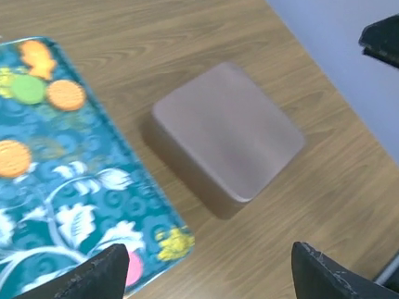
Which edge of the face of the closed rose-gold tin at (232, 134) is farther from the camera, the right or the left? the right edge
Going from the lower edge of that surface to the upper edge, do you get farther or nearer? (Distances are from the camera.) farther
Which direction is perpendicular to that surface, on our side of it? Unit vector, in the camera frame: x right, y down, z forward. (0.34, -0.51, -0.79)
